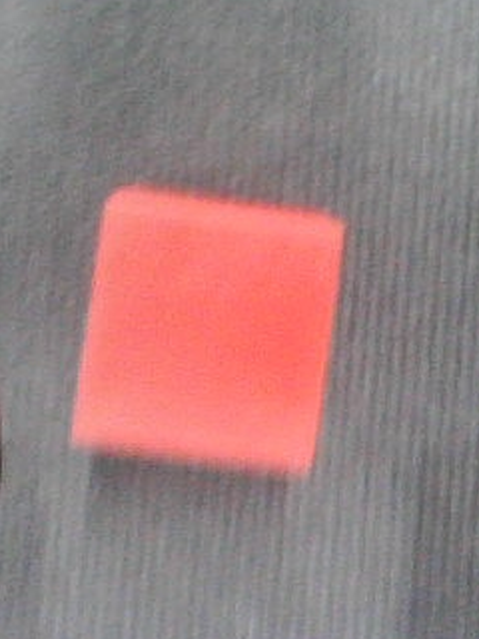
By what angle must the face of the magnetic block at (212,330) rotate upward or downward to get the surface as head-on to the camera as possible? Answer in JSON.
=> {"turn": "up", "degrees": 8}
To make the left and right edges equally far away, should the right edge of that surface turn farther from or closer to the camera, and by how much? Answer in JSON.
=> {"turn": "farther", "degrees": 2}
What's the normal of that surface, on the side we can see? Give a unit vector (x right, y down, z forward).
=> x=-0.01, y=0.14, z=-0.99
